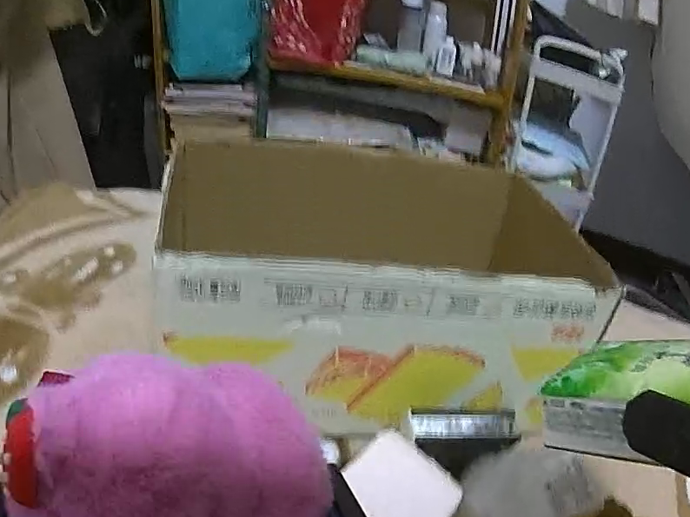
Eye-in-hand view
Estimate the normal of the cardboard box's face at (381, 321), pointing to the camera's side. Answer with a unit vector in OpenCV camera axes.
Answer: (0.18, 0.56, -0.81)
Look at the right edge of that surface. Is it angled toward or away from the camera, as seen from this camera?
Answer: away from the camera
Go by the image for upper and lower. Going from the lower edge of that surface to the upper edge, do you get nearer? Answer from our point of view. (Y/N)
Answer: Y
